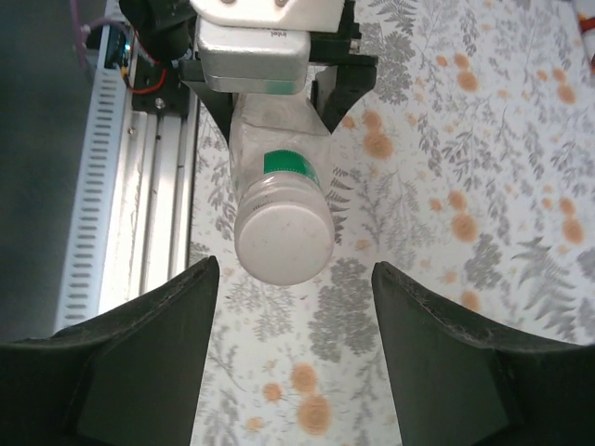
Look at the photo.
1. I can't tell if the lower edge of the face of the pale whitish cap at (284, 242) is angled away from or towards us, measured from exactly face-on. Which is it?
Away.
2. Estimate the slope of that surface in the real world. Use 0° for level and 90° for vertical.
43 deg.
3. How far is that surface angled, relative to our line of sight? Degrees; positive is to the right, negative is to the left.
5
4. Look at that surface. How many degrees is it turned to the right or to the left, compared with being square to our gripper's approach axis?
Right by 7 deg.
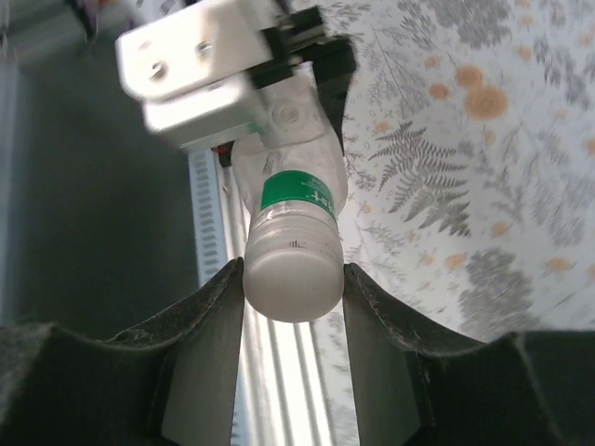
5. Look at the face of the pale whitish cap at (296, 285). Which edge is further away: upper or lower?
Lower.
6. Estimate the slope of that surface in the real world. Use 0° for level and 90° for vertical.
50 deg.
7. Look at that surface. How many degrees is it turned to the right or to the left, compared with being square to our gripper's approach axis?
Right by 2 deg.
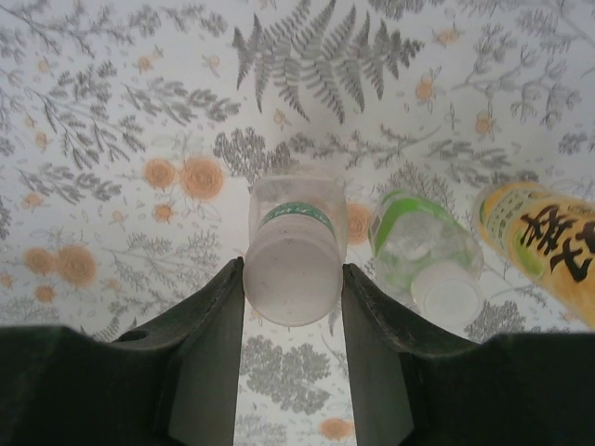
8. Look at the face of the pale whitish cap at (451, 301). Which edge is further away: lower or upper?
Lower.
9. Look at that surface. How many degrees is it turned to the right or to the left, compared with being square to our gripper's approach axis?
Left by 10 deg.
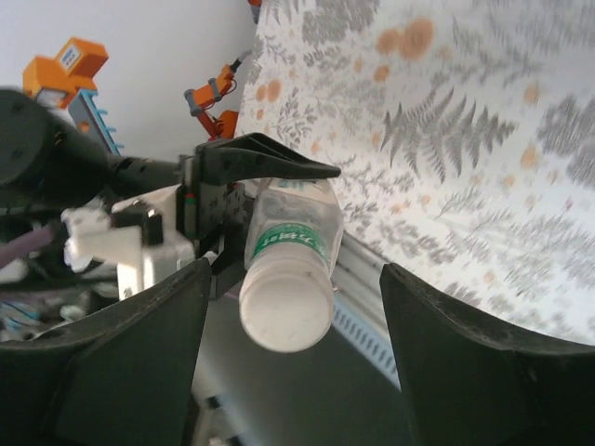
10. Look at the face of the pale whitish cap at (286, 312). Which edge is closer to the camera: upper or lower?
Upper.
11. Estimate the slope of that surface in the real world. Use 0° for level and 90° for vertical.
51 deg.
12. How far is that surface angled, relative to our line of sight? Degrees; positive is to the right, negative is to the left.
-3
